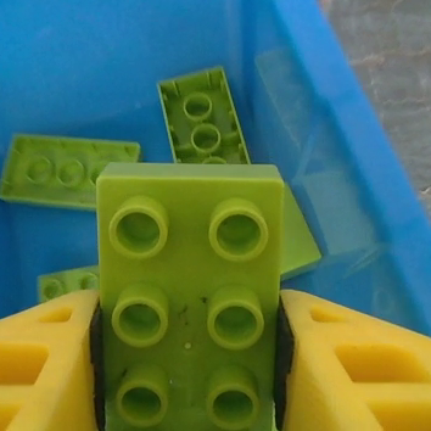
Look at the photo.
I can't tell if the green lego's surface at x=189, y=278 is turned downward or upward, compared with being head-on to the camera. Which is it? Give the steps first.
Normal (right, down, forward): x=0.03, y=0.27, z=-0.96
Result: downward
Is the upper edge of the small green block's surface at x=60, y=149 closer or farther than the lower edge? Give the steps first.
Normal (right, down, forward): x=-0.08, y=-0.17, z=-0.98
Result: farther
